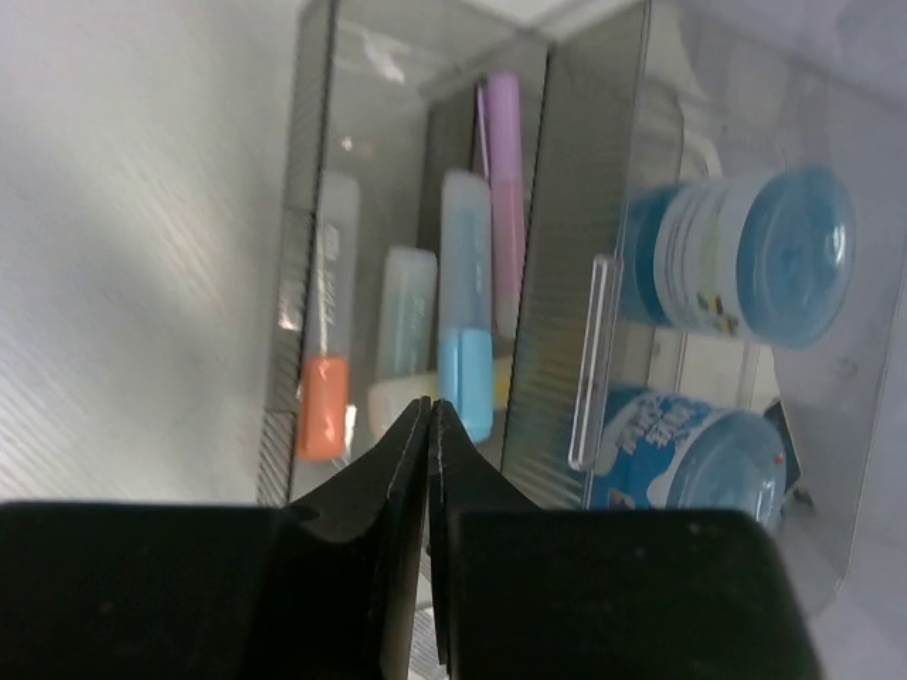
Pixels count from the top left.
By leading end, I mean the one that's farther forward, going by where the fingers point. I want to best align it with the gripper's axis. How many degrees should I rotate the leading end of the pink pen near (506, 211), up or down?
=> Turn it down by 35 degrees.
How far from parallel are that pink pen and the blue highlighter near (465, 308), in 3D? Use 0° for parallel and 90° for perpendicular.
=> 10 degrees.
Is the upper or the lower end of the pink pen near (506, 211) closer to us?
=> Lower.
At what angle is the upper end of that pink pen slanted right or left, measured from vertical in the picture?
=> Left by 2 degrees.
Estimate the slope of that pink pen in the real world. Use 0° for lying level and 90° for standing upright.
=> 13 degrees.
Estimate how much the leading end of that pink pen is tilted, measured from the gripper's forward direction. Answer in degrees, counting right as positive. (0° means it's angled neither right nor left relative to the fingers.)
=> -2
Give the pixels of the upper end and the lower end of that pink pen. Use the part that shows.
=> (503, 71) and (510, 337)
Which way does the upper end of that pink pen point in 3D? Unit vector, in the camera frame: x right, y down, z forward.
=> (-0.02, -1.00, 0.10)
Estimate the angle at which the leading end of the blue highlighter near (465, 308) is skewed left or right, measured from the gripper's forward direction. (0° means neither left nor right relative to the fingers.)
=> Left by 1 degree.
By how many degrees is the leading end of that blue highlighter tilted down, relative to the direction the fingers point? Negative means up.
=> -24
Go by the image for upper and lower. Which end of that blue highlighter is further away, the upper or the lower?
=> Upper.
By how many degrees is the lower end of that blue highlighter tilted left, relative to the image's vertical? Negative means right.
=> -1
